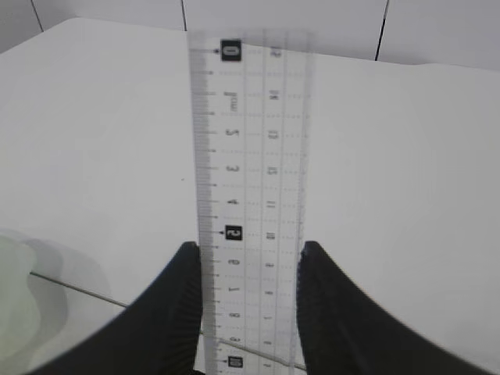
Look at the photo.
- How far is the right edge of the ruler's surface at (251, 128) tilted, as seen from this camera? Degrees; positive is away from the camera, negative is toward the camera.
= -3
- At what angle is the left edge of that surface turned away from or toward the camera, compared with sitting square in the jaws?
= 5 degrees away from the camera
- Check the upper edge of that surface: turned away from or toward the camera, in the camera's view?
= toward the camera
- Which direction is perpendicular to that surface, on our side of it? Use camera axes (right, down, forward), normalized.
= (-0.06, 0.33, -0.94)
